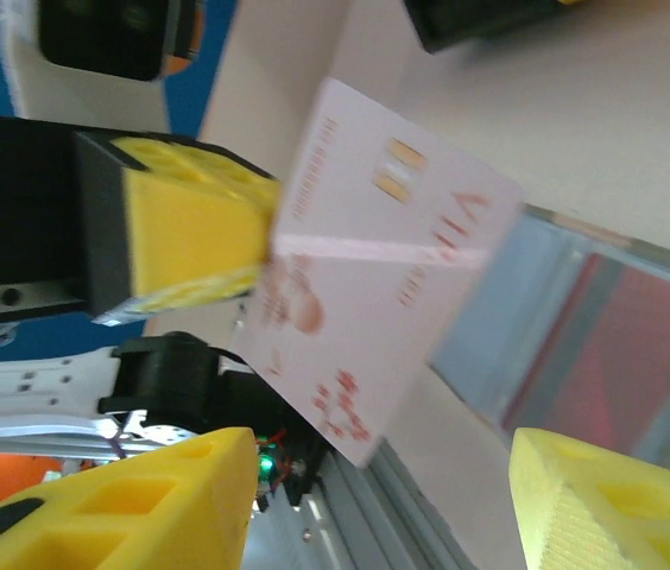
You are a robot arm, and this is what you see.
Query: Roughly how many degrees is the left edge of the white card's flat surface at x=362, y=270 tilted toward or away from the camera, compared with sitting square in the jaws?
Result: Away by 36°.
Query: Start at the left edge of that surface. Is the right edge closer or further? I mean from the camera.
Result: Closer.
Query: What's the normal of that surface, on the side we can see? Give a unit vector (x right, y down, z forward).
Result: [-0.67, 0.12, -0.74]
